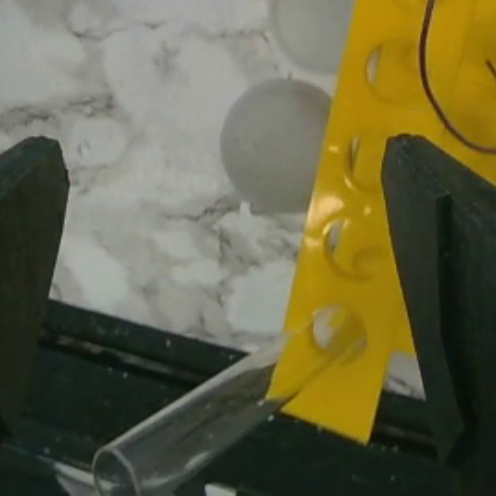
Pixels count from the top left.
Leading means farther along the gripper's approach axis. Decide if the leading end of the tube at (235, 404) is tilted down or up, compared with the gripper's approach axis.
Down.

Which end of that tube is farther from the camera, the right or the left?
The right end.

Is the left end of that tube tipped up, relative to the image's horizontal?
No.

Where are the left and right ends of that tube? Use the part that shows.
(99, 494) and (359, 321)

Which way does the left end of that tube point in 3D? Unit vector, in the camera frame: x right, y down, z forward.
[-0.54, 0.19, -0.82]

